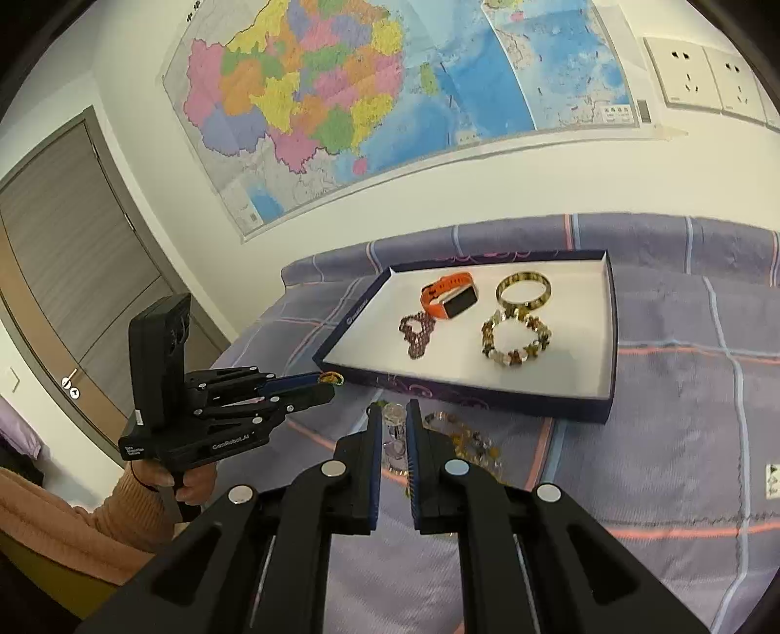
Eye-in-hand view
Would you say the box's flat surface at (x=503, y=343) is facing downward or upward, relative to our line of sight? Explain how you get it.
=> Normal (right, down, forward): (-0.43, -0.73, -0.54)
Result: Up.
